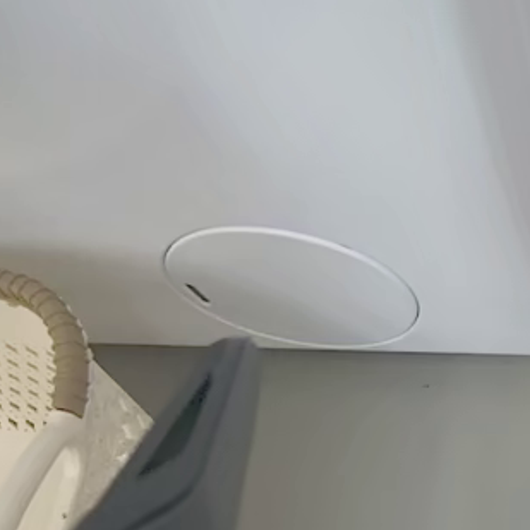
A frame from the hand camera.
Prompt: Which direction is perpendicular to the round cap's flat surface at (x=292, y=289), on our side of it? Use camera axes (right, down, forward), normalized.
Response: (-0.23, 0.88, -0.42)

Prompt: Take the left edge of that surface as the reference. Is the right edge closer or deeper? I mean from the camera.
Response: Closer

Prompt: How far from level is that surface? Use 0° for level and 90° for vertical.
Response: 90°

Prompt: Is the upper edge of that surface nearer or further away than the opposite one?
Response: Nearer

